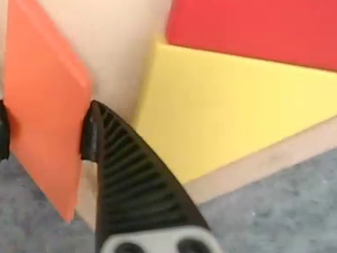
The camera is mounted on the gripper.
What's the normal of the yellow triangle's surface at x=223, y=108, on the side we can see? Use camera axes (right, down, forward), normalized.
[0.12, 0.57, -0.82]

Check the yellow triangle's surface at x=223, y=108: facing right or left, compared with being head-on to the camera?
Right.

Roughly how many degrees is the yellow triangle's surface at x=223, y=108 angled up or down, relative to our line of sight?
33 degrees down.

